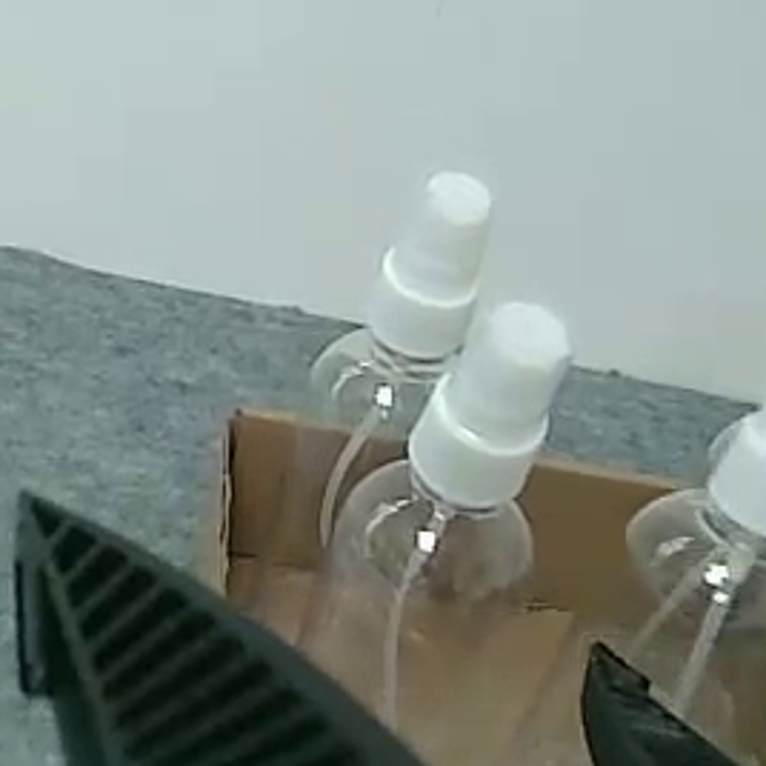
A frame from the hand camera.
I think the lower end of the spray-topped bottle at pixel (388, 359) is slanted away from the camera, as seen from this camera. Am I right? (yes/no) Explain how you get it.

Ends: lower (293, 533); upper (485, 182)
Axis, upper to lower (right, down, forward): x=-0.39, y=0.71, z=0.59
Result: Yes

